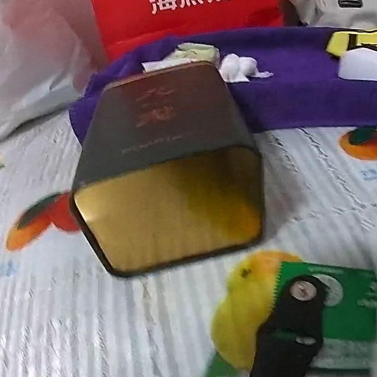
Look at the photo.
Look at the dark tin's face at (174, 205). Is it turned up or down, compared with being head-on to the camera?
down
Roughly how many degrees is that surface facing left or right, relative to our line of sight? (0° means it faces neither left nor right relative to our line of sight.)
right by 6°
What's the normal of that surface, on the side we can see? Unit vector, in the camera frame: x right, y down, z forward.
[0.11, 0.61, -0.79]
